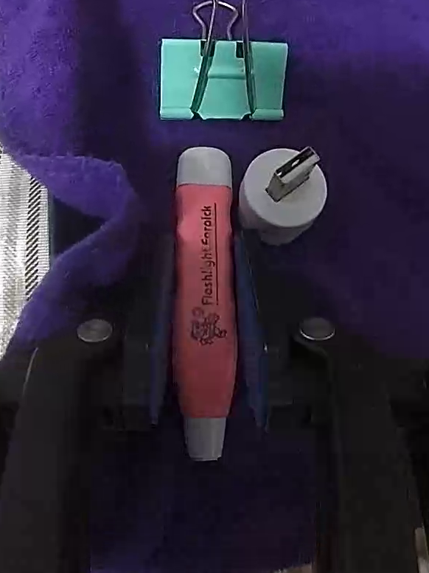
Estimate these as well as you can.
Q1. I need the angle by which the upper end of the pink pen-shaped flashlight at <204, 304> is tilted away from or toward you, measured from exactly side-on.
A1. Away from me by 6 deg

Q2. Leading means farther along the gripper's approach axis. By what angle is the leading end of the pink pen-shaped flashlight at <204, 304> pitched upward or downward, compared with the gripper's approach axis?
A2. Upward by 47 deg

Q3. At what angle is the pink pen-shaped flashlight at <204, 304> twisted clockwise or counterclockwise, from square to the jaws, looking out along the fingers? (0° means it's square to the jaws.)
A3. Clockwise by 1 deg

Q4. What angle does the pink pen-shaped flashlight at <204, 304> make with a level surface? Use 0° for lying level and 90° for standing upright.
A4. 1 deg

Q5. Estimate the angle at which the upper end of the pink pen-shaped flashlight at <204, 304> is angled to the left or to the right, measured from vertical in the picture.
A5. 0 deg

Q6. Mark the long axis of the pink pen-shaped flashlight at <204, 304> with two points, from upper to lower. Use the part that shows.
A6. <205, 147> and <202, 460>

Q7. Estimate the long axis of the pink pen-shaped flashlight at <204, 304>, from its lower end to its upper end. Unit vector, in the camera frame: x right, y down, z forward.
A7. [0.00, -0.99, 0.14]

